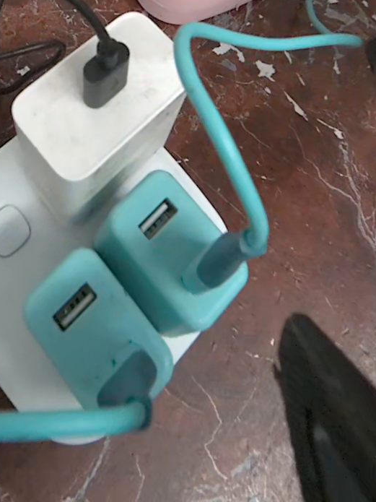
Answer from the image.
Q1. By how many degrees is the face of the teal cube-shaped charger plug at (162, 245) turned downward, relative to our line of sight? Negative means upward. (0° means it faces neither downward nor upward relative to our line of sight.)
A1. -11

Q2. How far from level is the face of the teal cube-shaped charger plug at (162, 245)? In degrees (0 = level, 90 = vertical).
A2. 4°

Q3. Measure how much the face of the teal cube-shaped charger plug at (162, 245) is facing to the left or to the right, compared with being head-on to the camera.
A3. 10° right

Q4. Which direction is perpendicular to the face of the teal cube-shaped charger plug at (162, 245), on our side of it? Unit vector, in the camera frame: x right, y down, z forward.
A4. [0.22, -0.18, -0.96]

